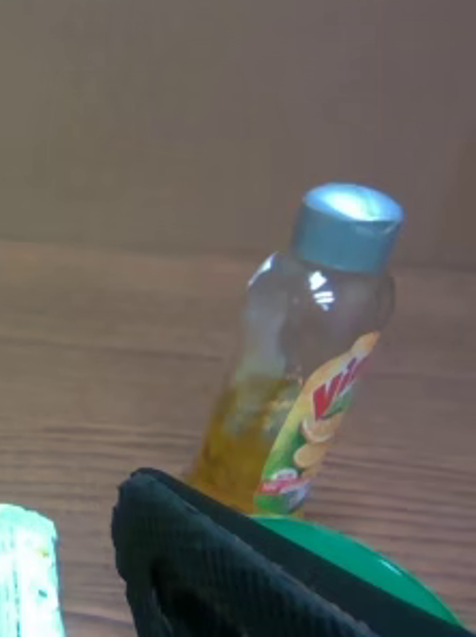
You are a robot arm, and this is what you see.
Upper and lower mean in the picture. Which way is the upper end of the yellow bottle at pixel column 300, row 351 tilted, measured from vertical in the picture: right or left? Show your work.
Ends: upper column 370, row 187; lower column 234, row 507
Result: right
